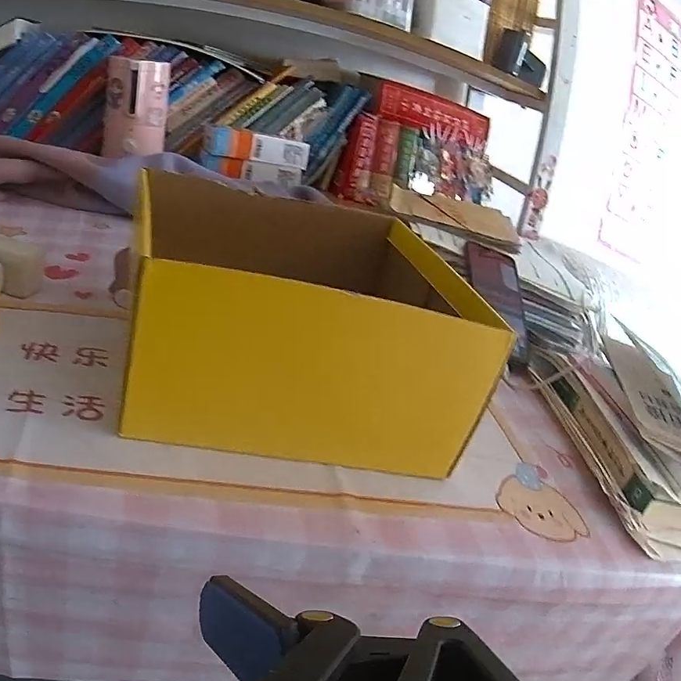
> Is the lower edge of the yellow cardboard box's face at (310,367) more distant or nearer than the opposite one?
More distant
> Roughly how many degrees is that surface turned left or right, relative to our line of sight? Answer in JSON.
{"direction": "right", "degrees": 15}
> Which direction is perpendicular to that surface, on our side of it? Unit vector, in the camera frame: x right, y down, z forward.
(0.27, 0.50, -0.82)
